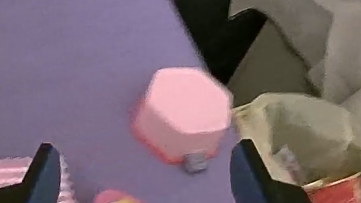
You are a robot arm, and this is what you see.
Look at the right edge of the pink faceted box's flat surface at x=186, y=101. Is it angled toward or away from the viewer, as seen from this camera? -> away
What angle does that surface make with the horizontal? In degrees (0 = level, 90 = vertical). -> 2°
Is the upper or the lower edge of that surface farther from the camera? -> upper
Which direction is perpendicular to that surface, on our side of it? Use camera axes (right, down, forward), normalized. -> (0.32, -0.62, -0.72)
